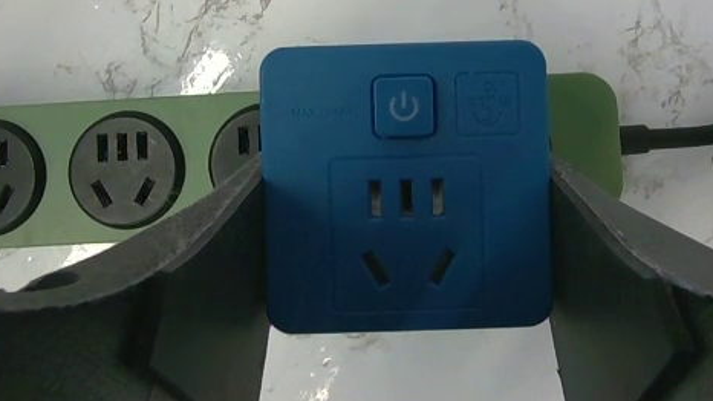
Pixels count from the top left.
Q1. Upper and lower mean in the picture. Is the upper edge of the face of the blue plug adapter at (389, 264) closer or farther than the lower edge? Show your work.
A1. Normal (right, down, forward): (-0.10, 0.12, -0.99)
Result: Closer

